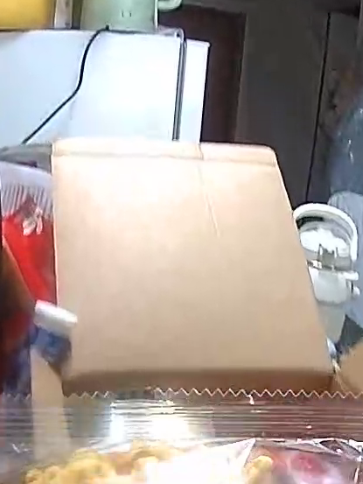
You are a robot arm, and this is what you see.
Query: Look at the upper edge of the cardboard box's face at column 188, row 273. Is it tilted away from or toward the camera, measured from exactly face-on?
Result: Away.
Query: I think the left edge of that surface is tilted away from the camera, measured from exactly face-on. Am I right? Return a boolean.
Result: False
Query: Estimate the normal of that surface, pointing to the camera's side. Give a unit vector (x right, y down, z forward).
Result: x=0.25, y=-0.57, z=-0.79
